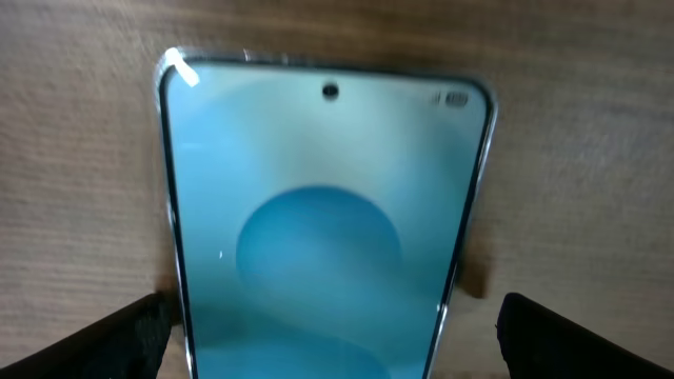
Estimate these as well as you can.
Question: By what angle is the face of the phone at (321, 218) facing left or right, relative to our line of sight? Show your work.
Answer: Normal (right, down, forward): x=0.06, y=0.36, z=-0.93
Result: 1 degree right

